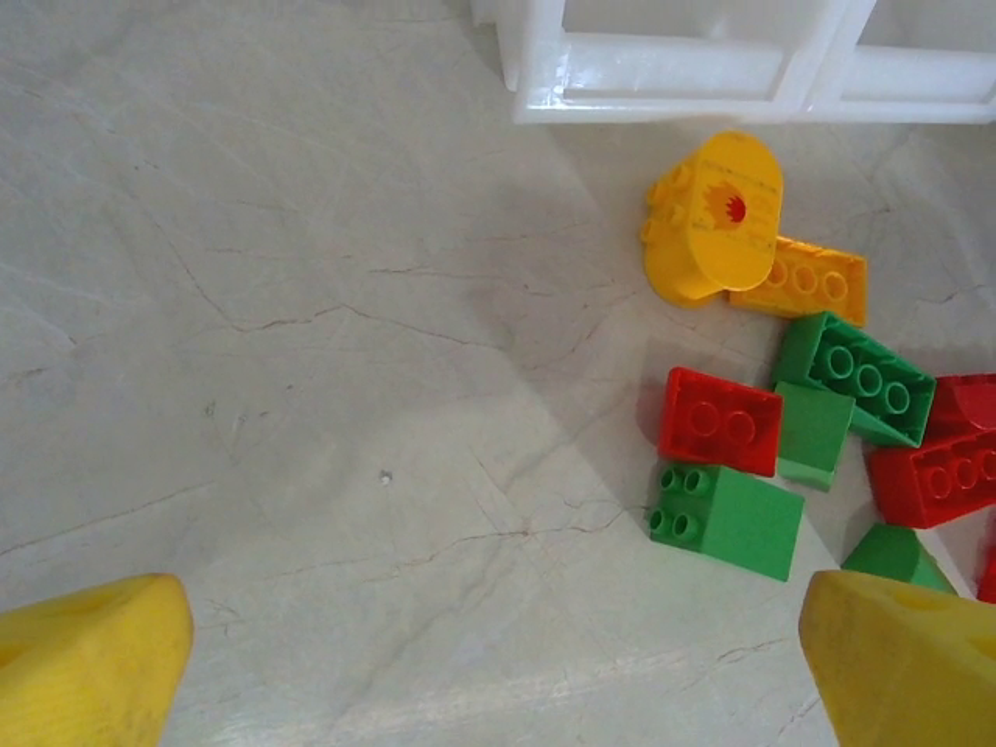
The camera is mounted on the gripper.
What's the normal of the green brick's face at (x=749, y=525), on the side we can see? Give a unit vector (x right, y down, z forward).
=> [0.29, -0.13, -0.95]
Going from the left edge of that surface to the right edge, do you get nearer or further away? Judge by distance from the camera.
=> Further away
